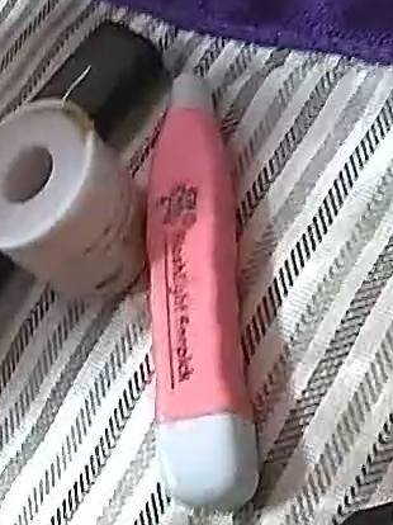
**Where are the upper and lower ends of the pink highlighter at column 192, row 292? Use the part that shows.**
column 184, row 73 and column 220, row 510

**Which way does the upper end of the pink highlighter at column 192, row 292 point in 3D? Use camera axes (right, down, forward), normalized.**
[-0.07, -0.87, 0.48]

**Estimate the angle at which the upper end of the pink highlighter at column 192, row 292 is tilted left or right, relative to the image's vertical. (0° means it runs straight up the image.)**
5° left

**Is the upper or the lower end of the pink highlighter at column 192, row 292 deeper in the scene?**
upper

